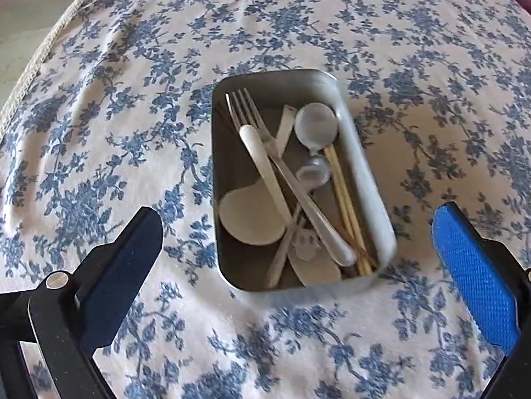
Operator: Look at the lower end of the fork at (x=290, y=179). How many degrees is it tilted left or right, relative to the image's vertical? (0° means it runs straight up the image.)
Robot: 34° right
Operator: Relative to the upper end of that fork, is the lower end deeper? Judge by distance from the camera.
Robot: no
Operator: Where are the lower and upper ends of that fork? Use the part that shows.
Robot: (x=351, y=266) and (x=232, y=91)
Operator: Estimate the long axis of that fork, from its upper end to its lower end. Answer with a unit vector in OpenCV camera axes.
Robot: x=0.52, y=0.82, z=-0.23
